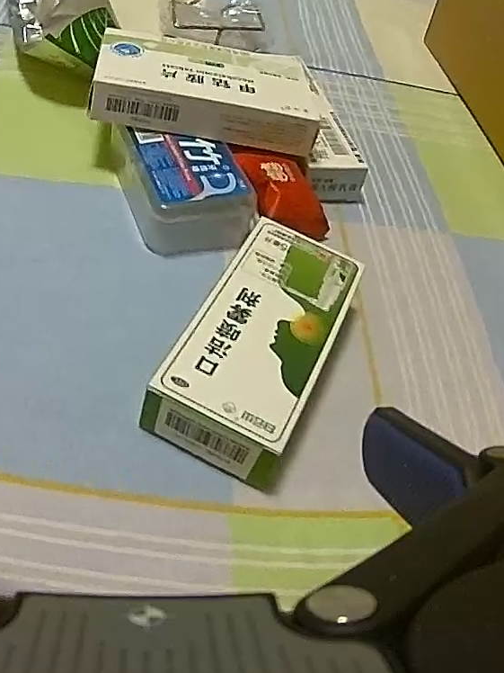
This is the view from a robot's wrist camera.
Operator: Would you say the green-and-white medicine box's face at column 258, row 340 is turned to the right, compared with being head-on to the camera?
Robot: yes
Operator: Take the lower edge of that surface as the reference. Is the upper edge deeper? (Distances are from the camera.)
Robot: yes
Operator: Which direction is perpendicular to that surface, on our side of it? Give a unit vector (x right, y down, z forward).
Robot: (0.24, -0.59, -0.77)
